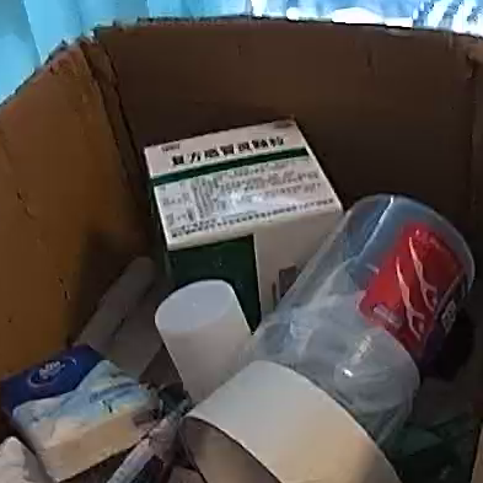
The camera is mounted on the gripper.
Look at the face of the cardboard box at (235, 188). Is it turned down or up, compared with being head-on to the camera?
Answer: Up.
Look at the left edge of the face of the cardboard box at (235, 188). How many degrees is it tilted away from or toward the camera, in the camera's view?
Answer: 8° away from the camera.
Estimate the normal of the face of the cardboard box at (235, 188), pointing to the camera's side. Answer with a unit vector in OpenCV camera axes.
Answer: x=-0.08, y=-0.75, z=-0.65
